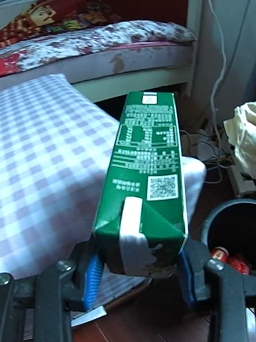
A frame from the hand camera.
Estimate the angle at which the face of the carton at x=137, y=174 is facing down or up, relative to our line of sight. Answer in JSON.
{"direction": "up", "degrees": 43}
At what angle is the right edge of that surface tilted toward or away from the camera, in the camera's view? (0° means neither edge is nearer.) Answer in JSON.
{"direction": "toward", "degrees": 3}
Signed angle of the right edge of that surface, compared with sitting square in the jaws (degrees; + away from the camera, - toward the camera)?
-3
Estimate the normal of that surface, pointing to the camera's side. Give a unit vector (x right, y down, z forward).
(-0.07, -0.69, -0.72)
